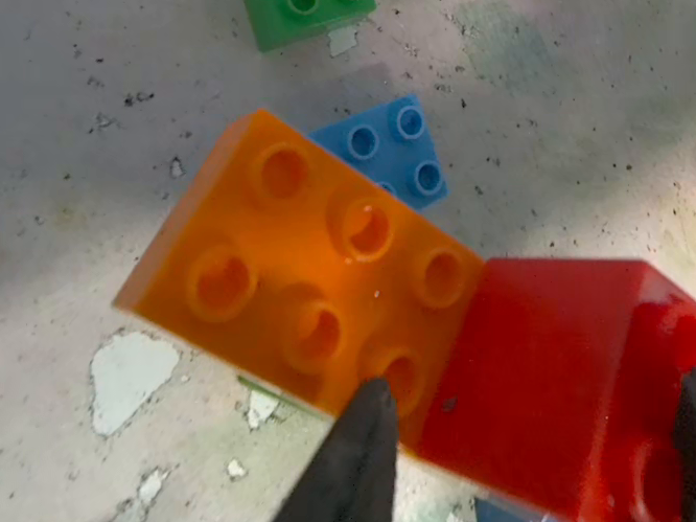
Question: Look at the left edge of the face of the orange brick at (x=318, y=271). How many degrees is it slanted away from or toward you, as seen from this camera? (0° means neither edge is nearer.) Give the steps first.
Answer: Normal (right, down, forward): x=0.27, y=0.15, z=-0.95
Result: 14 degrees toward

